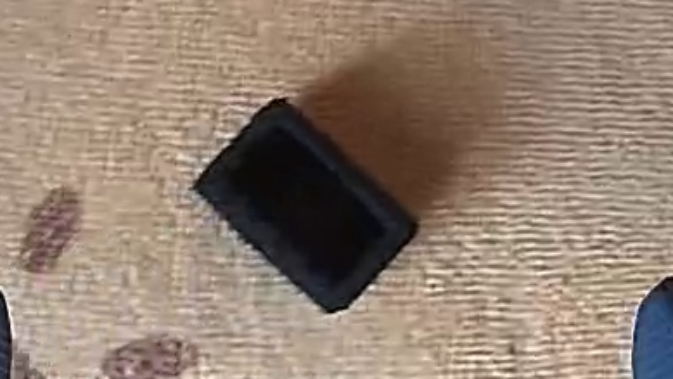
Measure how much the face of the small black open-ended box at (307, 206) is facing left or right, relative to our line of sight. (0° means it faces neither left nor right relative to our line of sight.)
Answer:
Left by 3°
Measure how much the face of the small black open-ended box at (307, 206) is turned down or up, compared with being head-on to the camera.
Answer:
Down by 10°
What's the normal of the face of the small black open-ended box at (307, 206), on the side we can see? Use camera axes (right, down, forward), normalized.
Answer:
[-0.02, 0.15, -0.99]
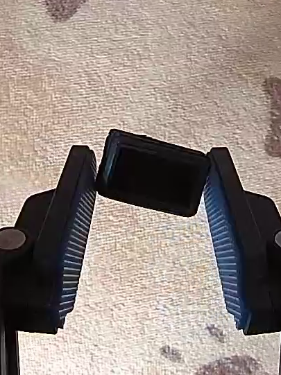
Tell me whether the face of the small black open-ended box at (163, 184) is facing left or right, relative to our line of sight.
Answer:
Right
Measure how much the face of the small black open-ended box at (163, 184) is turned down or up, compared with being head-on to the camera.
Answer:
Down by 39°
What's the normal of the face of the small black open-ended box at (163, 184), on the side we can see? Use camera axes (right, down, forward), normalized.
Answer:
[0.10, 0.63, -0.77]
